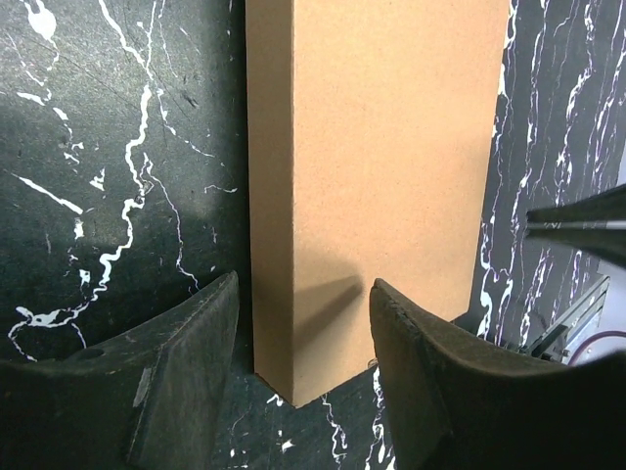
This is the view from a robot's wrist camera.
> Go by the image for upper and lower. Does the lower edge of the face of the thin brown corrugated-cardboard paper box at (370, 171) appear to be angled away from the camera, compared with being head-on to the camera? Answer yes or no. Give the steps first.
Normal (right, down, forward): [0.66, 0.21, -0.73]
Result: Yes.
